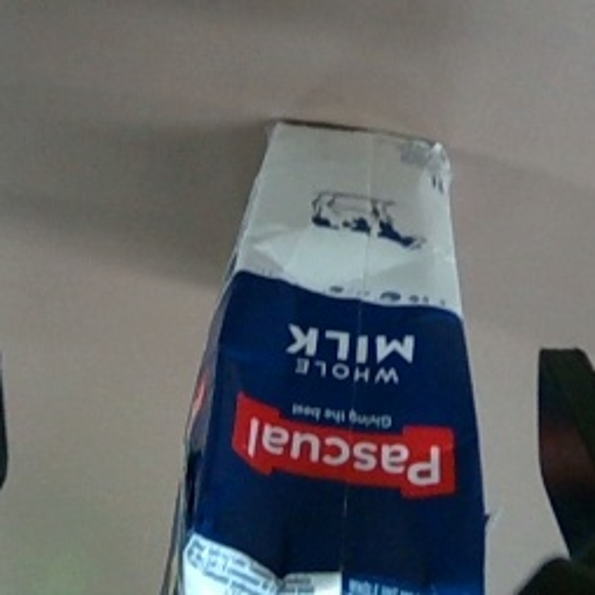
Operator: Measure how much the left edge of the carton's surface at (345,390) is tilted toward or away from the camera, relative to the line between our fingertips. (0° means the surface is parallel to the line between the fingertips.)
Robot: 7° toward the camera.
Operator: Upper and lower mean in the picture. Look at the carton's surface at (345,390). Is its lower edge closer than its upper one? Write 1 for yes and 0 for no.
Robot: 1
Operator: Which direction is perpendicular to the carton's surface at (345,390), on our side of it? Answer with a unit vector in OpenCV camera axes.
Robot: [0.09, -0.75, -0.66]
